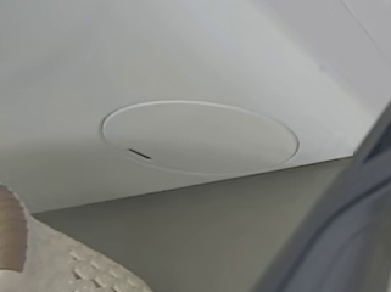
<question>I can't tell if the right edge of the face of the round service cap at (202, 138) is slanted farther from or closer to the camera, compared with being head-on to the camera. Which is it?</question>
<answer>closer to the camera</answer>
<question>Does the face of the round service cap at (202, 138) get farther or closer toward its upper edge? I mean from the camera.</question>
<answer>closer</answer>
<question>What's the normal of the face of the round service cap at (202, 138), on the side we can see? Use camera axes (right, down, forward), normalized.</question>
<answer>[-0.17, 0.91, -0.38]</answer>
